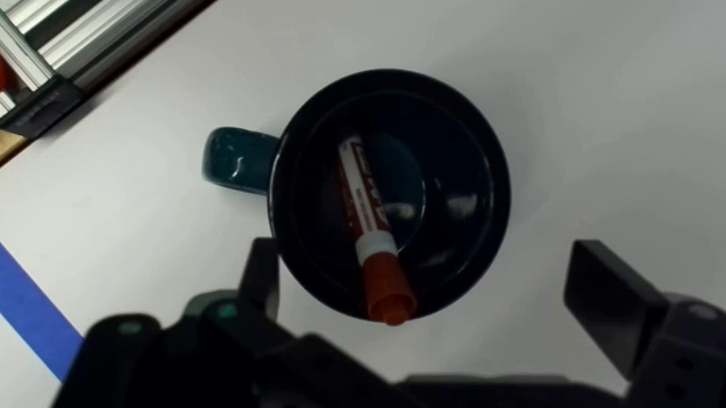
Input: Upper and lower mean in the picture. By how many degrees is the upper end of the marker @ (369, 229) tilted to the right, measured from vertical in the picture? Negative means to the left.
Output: -16
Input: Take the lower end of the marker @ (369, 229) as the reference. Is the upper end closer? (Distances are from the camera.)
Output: No.
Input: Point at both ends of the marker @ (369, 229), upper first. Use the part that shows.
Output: (343, 135) and (396, 325)
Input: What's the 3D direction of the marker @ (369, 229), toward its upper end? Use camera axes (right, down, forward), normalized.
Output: (-0.19, -0.68, 0.71)
